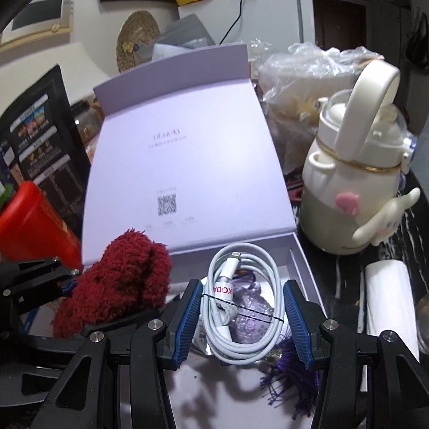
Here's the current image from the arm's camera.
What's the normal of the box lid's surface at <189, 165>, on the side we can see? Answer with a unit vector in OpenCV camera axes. (-0.16, -0.32, -0.93)
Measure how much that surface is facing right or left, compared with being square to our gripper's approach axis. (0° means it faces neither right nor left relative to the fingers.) 2 degrees left.
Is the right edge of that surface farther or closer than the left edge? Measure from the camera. Closer.
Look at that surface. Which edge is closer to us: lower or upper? Lower.
